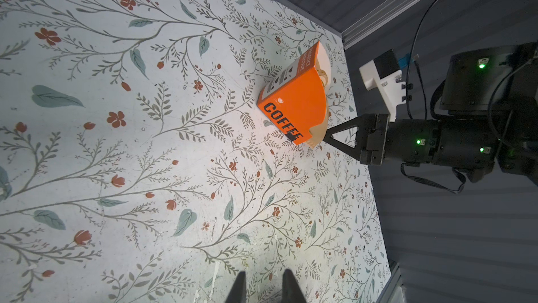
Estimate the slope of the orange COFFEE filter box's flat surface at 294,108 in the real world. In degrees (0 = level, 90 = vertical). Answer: 88 deg
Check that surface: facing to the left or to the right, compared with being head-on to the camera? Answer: left
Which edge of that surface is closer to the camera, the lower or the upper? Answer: upper
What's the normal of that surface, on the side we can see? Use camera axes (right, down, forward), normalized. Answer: x=-0.29, y=0.79, z=-0.54
